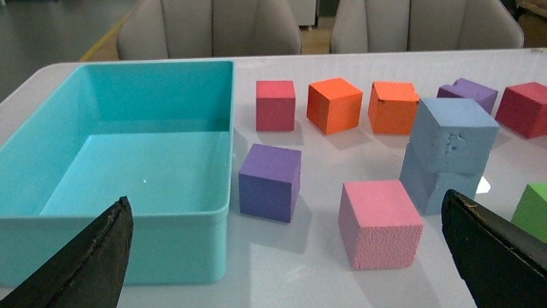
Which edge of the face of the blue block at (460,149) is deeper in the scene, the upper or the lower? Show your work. Normal (right, down, forward): (-0.03, 0.61, -0.80)
Result: Lower
